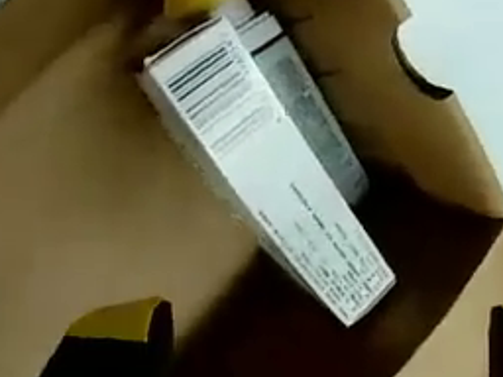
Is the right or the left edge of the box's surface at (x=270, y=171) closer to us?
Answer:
left
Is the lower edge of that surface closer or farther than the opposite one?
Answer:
farther
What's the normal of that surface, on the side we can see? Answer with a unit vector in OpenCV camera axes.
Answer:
x=0.32, y=0.23, z=-0.92
